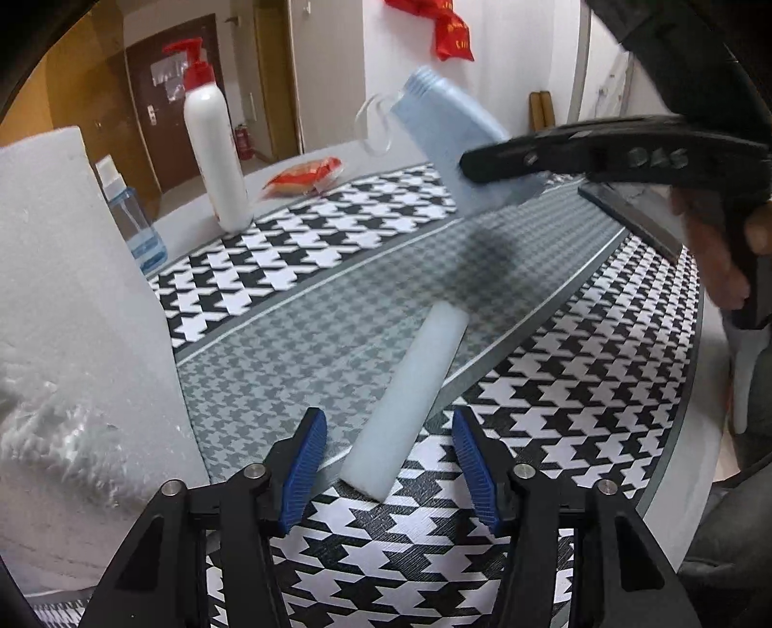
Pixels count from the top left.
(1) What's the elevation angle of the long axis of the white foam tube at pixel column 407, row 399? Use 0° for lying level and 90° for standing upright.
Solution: 1°
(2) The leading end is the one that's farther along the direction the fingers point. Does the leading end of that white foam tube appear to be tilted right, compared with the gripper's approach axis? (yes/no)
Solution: Yes
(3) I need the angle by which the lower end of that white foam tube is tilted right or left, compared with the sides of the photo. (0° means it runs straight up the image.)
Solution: Left by 28°
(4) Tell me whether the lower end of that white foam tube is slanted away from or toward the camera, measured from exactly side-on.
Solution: Toward
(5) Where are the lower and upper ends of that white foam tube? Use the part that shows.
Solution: column 357, row 490 and column 454, row 305
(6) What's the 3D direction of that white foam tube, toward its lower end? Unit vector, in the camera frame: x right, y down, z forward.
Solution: (-0.45, 0.66, -0.60)
